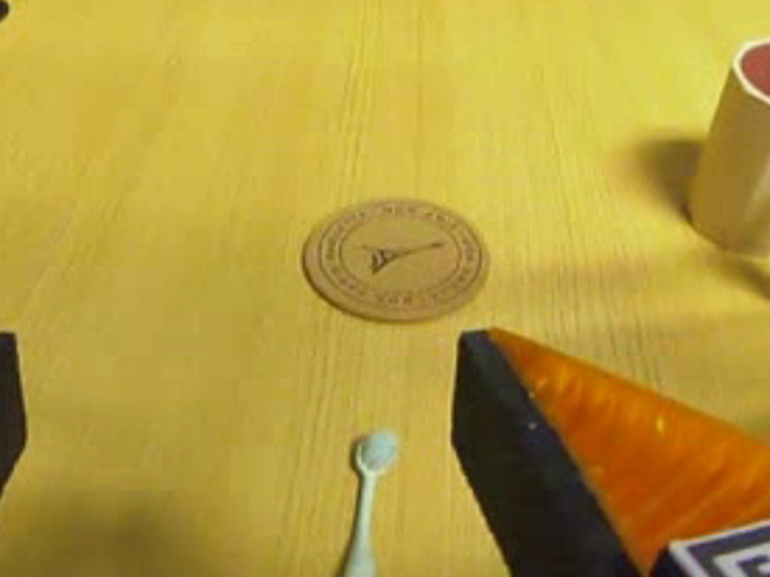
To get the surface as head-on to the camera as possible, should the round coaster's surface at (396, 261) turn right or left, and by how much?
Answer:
Turn it left by 7°.
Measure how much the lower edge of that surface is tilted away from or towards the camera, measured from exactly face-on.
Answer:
Towards the camera by 41°.
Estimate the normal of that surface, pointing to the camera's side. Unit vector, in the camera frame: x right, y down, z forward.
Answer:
[0.08, -0.63, -0.77]
